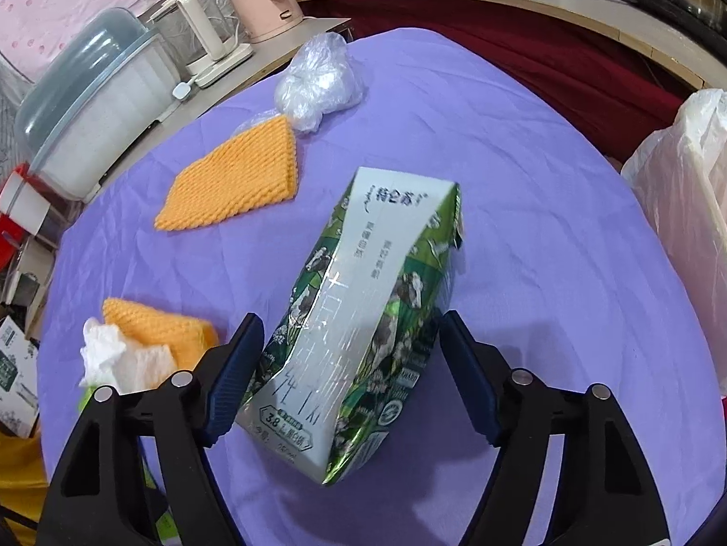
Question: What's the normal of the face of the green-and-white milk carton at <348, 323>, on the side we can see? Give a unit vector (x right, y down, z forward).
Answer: [-0.25, -0.35, -0.90]

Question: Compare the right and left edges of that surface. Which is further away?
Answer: the left edge

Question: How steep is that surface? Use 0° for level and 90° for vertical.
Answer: 4 degrees

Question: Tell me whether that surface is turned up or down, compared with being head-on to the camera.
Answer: up

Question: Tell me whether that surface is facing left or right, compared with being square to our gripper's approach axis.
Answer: left

